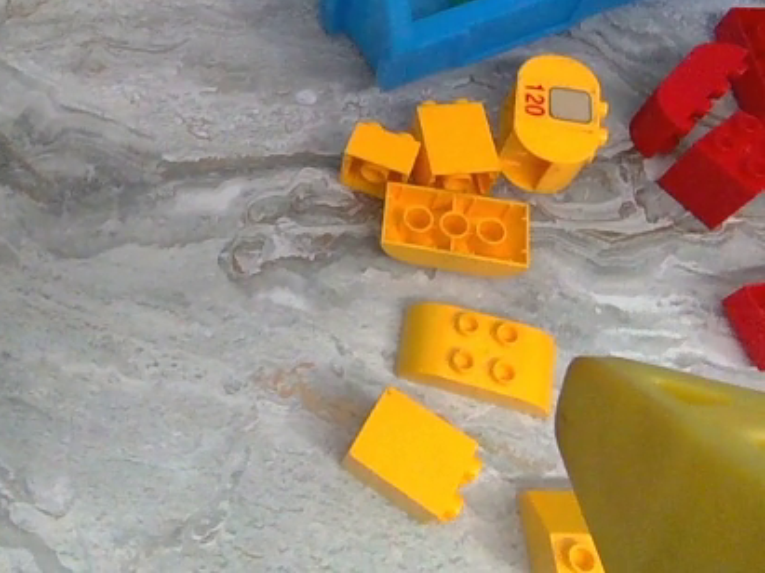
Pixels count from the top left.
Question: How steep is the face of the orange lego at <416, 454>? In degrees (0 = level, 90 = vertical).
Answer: 2 degrees.

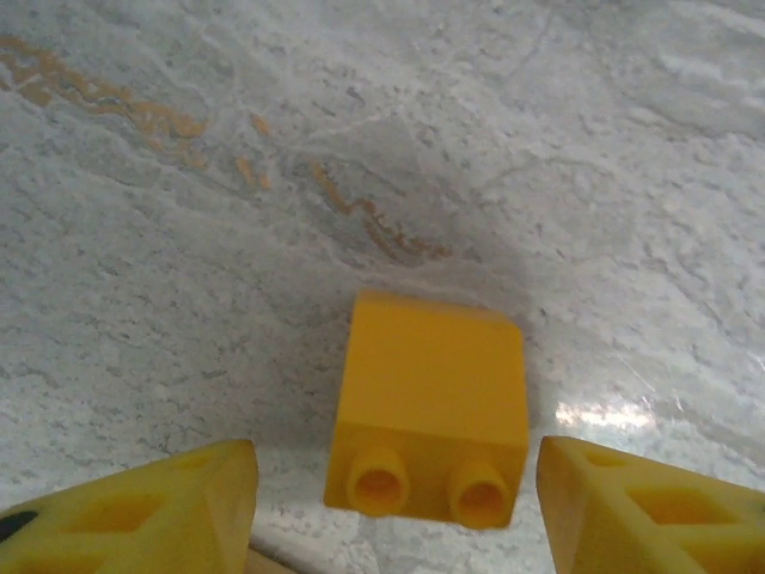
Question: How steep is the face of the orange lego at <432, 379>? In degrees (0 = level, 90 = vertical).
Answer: 51 degrees.

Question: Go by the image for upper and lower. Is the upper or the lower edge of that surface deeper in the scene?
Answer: Upper.

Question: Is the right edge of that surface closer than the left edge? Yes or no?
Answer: No.

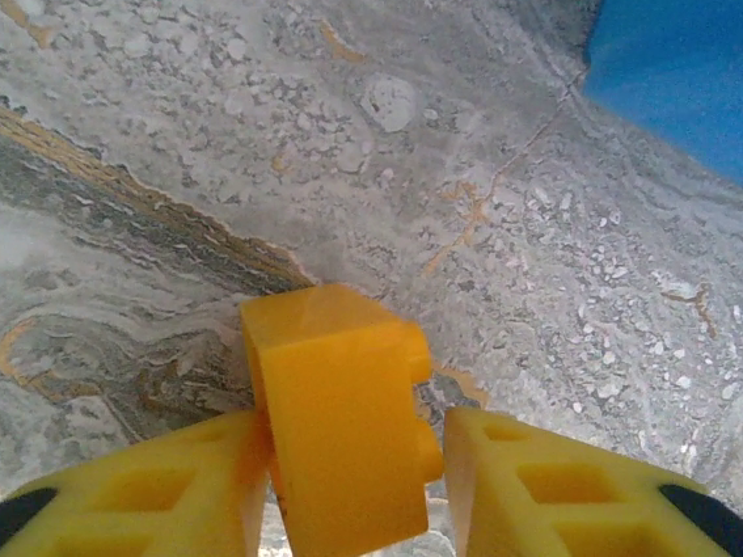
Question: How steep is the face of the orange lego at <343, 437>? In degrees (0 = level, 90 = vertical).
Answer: 4 degrees.

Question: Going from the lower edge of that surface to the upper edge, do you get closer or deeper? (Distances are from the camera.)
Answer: Closer.

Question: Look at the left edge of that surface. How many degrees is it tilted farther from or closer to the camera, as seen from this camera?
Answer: Closer by 15 degrees.

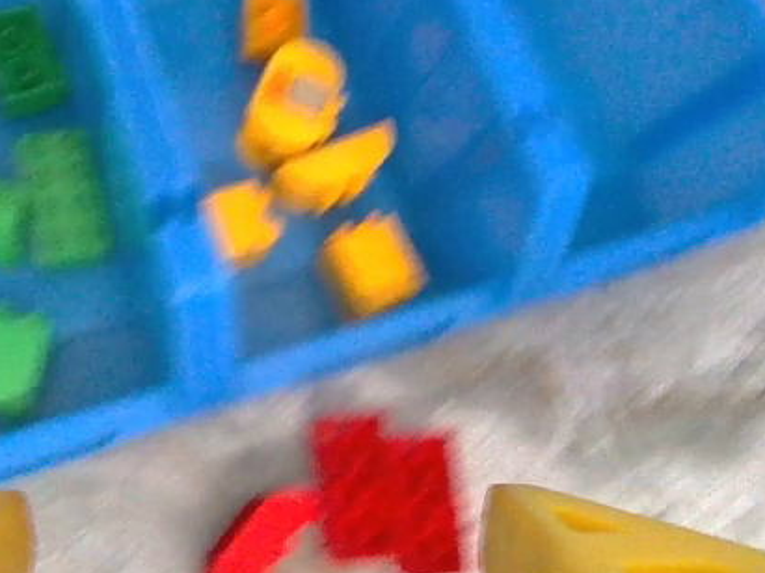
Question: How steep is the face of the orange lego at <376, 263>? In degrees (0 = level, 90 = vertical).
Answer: 2 degrees.

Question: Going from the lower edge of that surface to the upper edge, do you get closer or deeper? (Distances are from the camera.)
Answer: Deeper.

